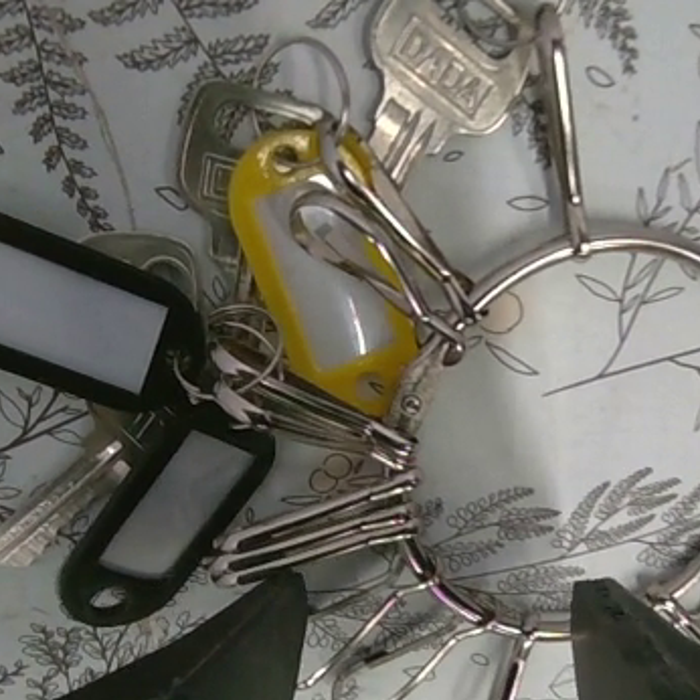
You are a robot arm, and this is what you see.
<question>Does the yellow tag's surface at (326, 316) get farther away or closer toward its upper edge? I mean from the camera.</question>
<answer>Closer.</answer>
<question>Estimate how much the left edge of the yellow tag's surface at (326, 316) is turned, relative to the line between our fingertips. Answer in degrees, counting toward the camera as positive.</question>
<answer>18</answer>
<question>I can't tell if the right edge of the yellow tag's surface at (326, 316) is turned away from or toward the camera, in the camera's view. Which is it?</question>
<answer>Away.</answer>
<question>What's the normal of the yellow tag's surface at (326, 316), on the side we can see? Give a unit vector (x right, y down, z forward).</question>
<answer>x=0.20, y=0.21, z=-0.96</answer>
